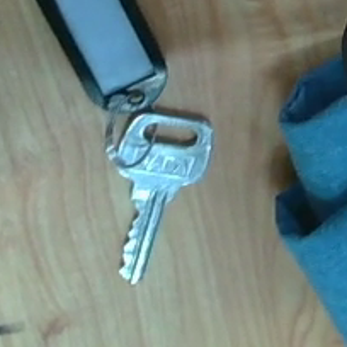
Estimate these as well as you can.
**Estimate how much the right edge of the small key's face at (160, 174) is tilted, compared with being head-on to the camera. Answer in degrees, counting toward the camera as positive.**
-8

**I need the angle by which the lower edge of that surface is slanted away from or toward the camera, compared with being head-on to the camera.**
35 degrees away from the camera

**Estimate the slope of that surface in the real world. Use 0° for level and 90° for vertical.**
2 degrees

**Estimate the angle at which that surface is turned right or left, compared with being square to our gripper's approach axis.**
9 degrees right

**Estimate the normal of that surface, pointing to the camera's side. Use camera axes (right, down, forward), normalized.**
[0.13, 0.57, -0.81]

